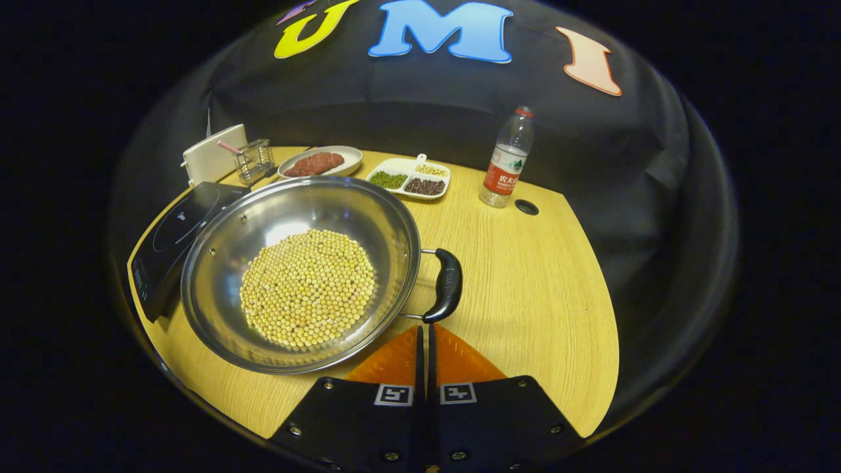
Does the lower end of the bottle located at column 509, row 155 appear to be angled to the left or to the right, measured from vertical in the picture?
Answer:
left
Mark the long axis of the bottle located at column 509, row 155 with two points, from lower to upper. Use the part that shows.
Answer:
column 489, row 205 and column 526, row 106
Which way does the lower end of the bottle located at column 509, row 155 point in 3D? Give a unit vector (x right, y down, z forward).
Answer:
(-0.18, 0.79, 0.59)
